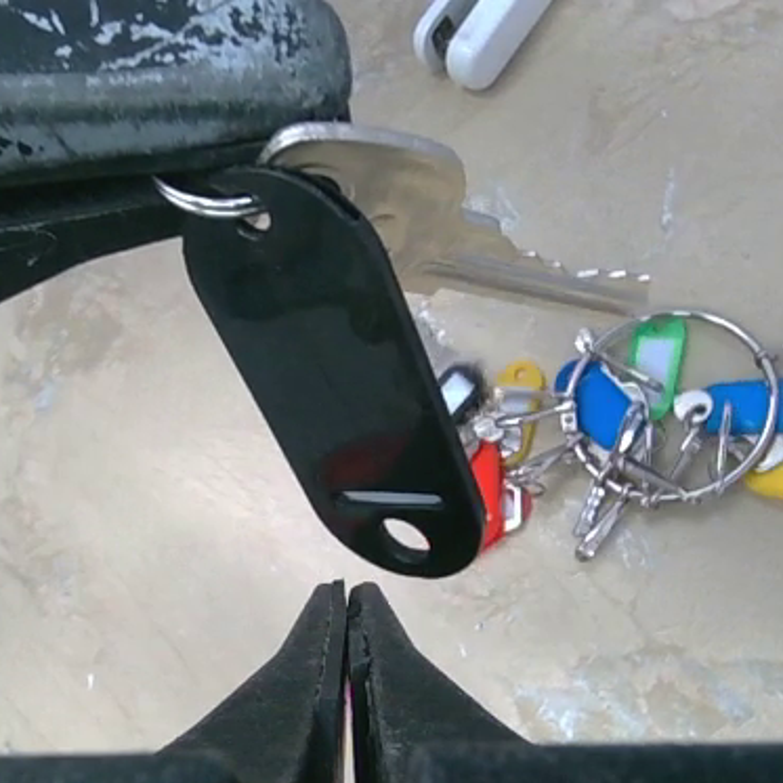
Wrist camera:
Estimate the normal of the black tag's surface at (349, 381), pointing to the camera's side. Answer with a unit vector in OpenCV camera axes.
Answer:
x=-0.27, y=0.52, z=-0.81
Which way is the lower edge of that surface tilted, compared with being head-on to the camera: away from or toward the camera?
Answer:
away
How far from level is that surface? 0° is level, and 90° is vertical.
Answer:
50 degrees
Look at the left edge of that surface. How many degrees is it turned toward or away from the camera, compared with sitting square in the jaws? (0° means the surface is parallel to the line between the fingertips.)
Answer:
away by 18 degrees
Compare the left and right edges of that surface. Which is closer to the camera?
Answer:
right
